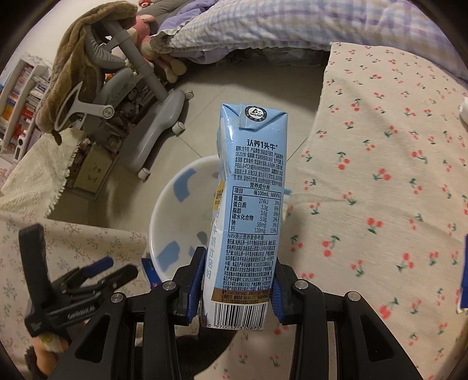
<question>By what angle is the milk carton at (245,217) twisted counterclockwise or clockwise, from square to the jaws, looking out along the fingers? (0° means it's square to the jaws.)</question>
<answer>CW by 3°</answer>
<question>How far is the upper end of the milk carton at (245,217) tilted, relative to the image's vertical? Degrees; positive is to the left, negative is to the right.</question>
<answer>-3</answer>
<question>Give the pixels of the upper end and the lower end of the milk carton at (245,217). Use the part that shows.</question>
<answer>(250,104) and (237,330)</answer>
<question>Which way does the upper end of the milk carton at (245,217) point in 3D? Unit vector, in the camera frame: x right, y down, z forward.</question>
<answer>[0.05, -1.00, 0.08]</answer>
